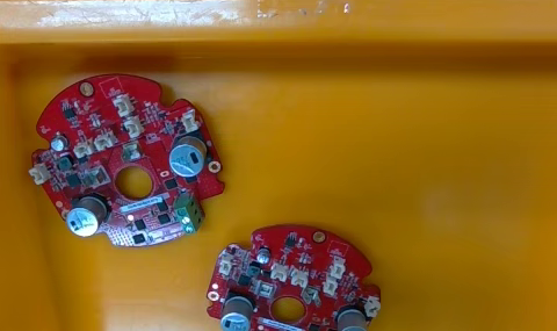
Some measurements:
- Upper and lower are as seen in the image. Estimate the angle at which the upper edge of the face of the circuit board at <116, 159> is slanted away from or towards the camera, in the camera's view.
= towards the camera by 21°
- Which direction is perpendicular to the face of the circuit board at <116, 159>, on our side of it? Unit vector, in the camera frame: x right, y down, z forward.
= x=0.04, y=0.36, z=-0.93
